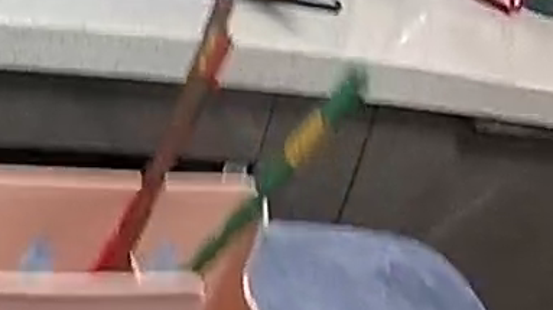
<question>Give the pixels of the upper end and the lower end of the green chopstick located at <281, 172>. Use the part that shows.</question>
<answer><365, 69> and <191, 272></answer>
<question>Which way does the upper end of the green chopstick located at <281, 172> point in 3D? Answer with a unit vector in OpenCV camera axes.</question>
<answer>(0.65, -0.72, -0.25)</answer>
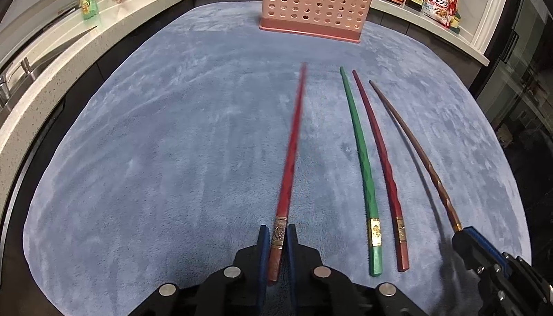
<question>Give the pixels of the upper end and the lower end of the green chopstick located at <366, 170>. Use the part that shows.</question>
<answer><340, 67> and <376, 276></answer>
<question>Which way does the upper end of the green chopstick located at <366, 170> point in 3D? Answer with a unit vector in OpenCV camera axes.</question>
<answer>(0.08, -0.79, 0.60)</answer>
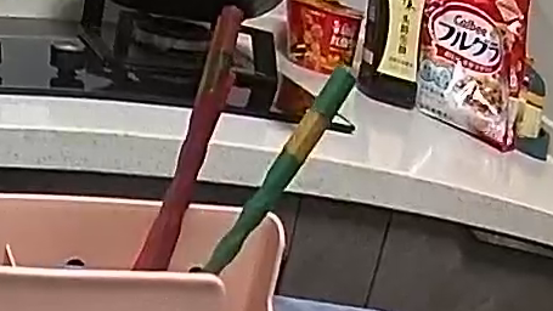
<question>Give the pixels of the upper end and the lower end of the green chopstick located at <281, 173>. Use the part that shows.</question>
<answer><349, 68> and <207, 276></answer>
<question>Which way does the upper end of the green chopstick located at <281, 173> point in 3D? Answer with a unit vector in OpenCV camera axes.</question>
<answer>(0.59, -0.80, -0.12)</answer>
